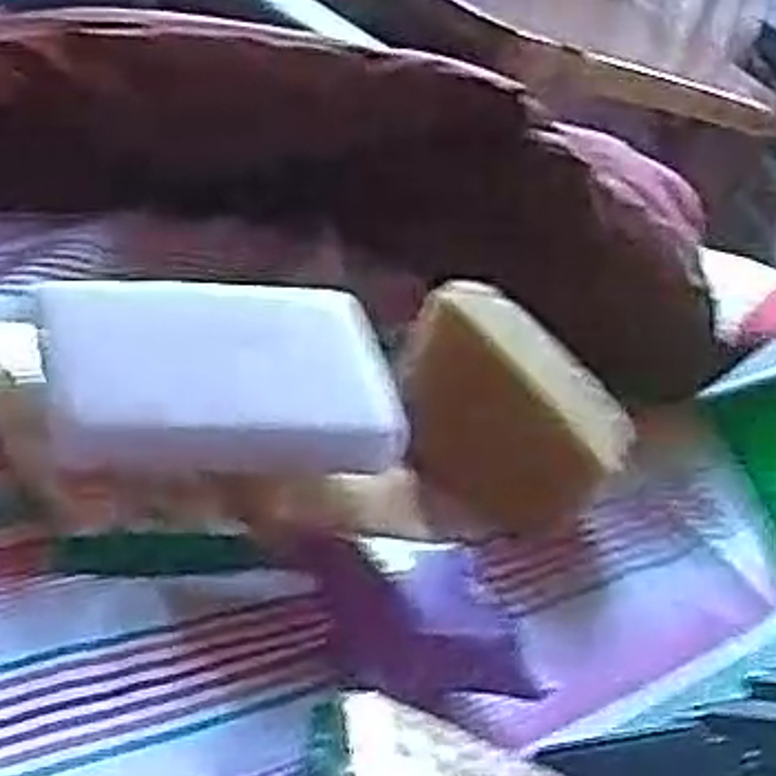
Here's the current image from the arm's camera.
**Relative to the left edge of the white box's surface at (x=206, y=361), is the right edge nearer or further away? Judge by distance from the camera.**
Further away

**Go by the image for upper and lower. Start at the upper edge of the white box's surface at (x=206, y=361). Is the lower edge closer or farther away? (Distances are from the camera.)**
Closer

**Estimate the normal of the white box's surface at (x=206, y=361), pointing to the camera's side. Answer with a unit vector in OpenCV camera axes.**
x=0.33, y=-0.68, z=-0.65

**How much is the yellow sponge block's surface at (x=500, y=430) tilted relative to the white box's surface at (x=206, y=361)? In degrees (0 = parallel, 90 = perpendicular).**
69 degrees

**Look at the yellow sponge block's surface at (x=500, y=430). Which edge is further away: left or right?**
The left edge

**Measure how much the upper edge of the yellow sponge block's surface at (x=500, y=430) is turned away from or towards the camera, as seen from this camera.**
Towards the camera by 12 degrees

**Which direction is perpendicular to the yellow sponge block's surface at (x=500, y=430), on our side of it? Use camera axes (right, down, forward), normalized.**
x=-0.36, y=0.18, z=-0.92

